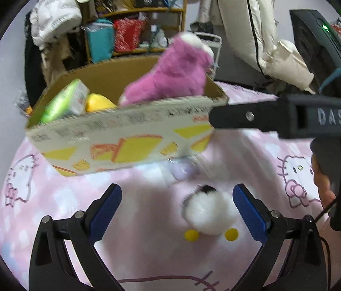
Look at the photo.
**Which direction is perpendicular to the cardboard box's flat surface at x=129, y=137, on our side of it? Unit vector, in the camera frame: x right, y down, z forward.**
[0.28, 0.80, -0.54]

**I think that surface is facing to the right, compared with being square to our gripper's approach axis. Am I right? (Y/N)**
Y

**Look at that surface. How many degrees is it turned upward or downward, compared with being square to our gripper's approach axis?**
Down by 41°.

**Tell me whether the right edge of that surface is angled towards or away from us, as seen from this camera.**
Away.

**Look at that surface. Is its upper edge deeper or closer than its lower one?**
Closer.

